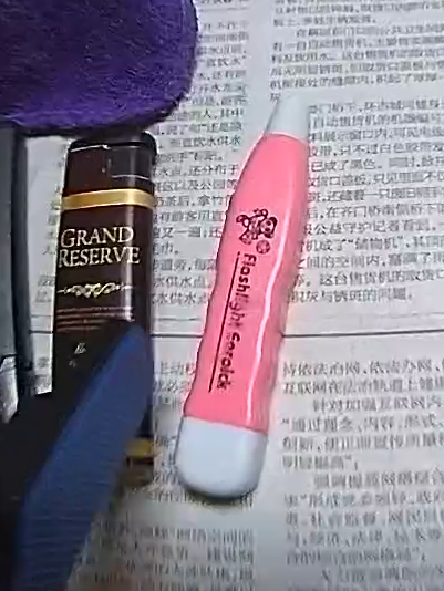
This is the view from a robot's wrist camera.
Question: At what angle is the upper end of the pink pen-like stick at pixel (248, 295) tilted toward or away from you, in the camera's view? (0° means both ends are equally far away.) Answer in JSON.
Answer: {"direction": "away", "degrees": 16}

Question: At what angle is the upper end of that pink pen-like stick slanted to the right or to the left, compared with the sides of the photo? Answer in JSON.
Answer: {"direction": "right", "degrees": 12}

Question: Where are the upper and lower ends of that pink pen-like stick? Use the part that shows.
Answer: (293, 94) and (209, 497)

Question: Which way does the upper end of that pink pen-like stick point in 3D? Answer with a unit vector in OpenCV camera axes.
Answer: x=0.22, y=-0.95, z=0.24

